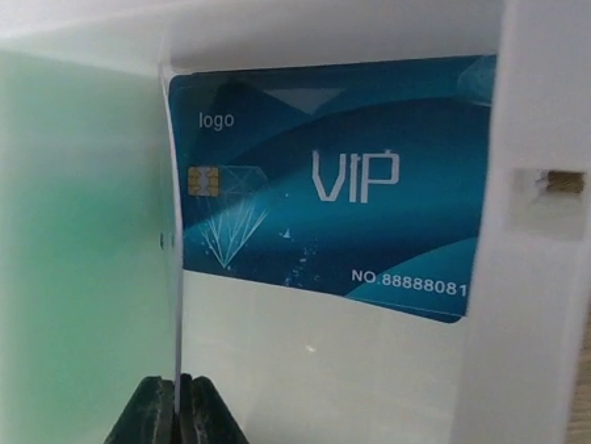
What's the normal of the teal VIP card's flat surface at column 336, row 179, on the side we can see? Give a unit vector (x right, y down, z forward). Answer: (-0.44, 0.09, -0.89)
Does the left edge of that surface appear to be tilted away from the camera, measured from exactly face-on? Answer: yep
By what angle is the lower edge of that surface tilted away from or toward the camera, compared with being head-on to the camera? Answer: away by 1°
